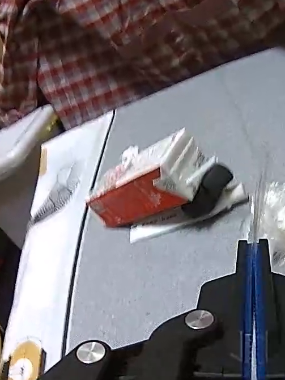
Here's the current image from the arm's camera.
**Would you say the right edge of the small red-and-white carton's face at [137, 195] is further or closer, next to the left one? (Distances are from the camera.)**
Closer

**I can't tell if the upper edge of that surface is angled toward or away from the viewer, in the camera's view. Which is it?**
Toward

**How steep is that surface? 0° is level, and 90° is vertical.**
86 degrees

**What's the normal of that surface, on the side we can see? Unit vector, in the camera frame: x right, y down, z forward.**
[-0.47, 0.62, -0.62]

